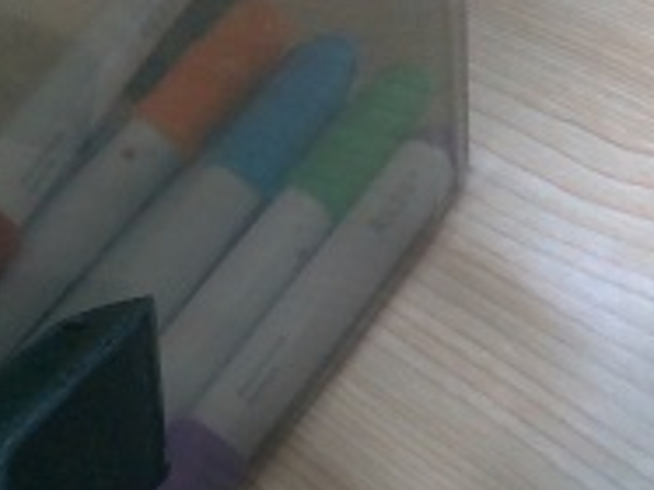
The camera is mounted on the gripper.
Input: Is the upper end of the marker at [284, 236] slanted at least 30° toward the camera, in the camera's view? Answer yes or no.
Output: No.
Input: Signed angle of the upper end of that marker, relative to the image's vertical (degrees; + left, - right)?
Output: -39
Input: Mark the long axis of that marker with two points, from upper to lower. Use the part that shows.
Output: [419, 69] and [148, 405]
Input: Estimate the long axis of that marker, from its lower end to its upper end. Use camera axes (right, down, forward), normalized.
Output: (0.59, -0.75, 0.30)
